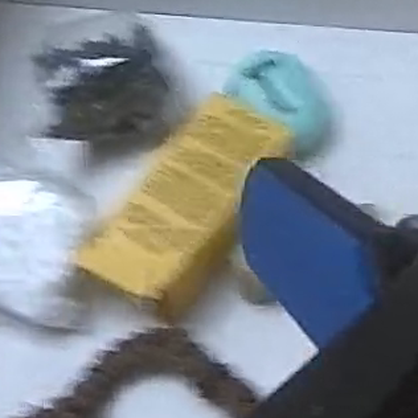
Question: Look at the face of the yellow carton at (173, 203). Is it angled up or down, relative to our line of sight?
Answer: Up

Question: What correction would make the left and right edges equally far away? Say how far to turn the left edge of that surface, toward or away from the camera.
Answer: Turn it toward the camera by 5 degrees

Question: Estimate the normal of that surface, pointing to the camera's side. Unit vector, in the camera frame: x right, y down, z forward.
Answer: x=-0.04, y=-0.48, z=-0.88

